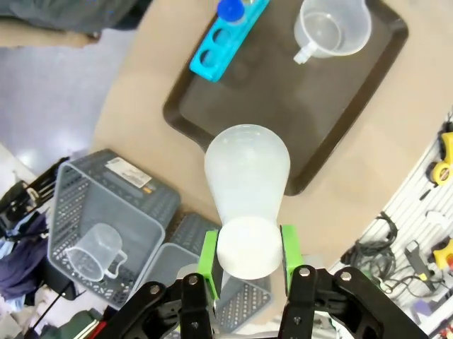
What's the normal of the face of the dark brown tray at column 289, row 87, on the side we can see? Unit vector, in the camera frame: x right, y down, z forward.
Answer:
[-0.14, 0.35, -0.93]
